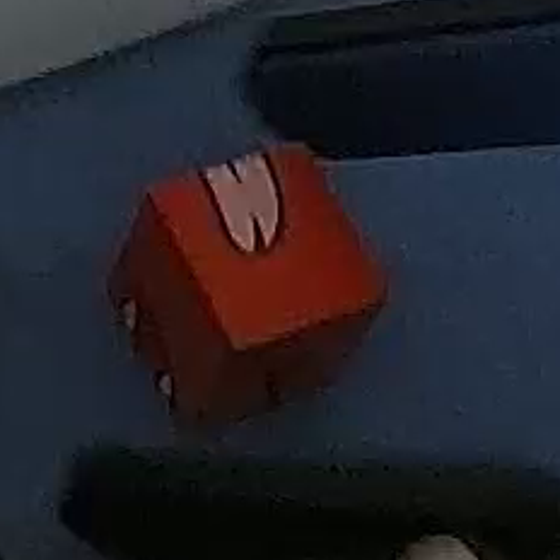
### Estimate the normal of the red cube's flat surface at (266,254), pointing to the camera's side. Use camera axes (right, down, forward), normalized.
[0.32, -0.47, -0.82]

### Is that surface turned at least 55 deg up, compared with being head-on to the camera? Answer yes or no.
No.

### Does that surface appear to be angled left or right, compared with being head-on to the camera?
Right.

